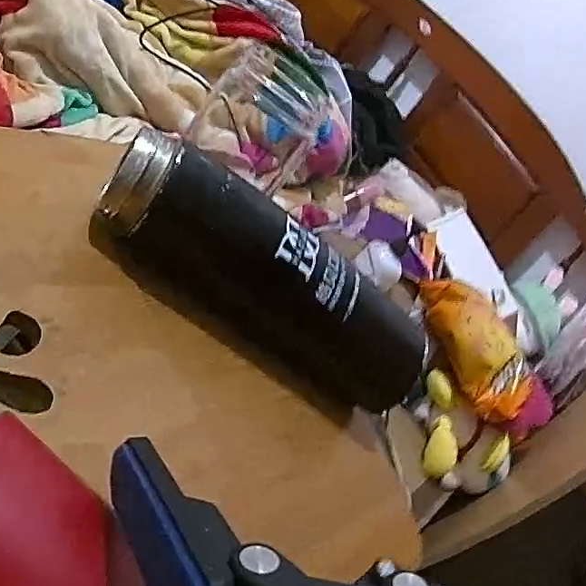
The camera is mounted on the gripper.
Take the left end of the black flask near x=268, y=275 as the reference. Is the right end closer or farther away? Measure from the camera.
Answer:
Farther away
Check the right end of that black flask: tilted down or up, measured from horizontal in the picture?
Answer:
Down
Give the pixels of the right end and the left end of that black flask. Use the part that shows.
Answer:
x=410, y=391 and x=114, y=171
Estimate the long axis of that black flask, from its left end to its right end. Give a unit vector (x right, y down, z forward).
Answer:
x=0.75, y=0.53, z=0.40
